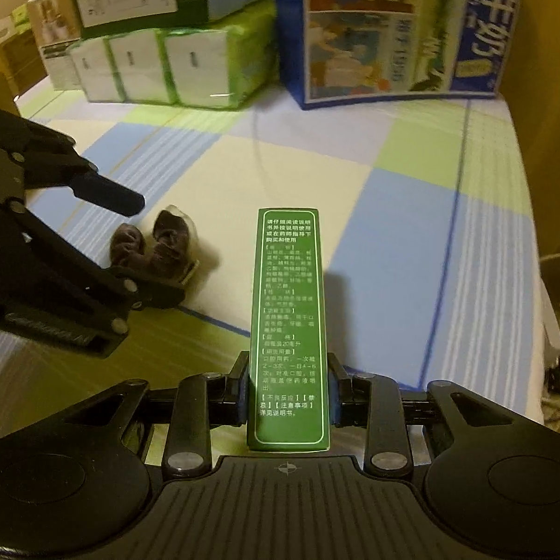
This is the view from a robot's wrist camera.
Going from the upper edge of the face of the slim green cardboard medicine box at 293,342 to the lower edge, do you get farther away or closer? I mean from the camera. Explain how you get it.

Normal (right, down, forward): [-0.02, -0.52, -0.86]
Result: closer

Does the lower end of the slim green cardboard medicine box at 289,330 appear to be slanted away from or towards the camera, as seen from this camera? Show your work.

Ends: lower 287,452; upper 291,208
Axis, upper to lower (right, down, forward): [-0.03, 0.86, -0.52]
Result: towards

